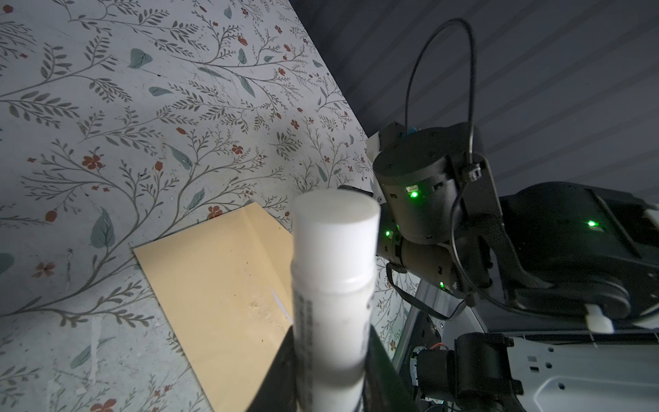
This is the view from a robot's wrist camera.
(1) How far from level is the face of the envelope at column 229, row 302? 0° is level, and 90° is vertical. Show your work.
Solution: Normal (right, down, forward): (0.64, -0.35, -0.68)
Up: (0.65, -0.36, -0.67)
Result: 1 degree
